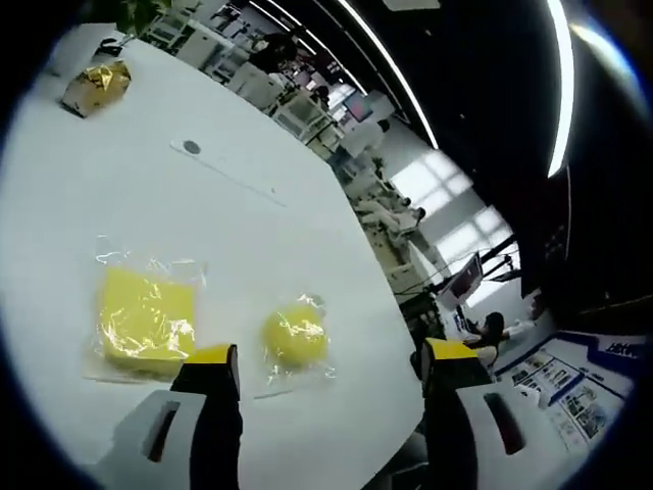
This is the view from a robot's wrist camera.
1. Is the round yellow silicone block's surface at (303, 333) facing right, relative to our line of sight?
yes
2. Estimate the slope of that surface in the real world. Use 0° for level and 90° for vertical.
6 deg
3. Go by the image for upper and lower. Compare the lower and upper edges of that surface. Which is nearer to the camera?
lower
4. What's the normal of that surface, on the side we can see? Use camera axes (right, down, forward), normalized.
[0.76, -0.46, -0.46]
